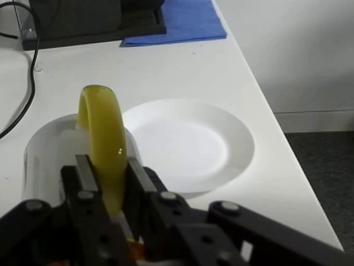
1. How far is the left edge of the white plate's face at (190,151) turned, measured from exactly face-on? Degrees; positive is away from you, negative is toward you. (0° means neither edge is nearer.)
-6
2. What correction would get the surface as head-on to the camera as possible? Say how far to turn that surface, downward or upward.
Turn it down by 48 degrees
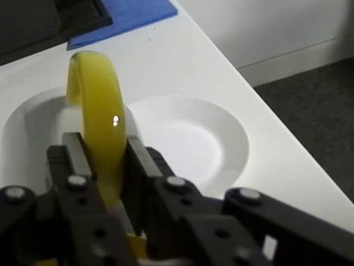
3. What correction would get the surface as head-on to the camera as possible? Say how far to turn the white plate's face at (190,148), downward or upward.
Turn it down by 44 degrees
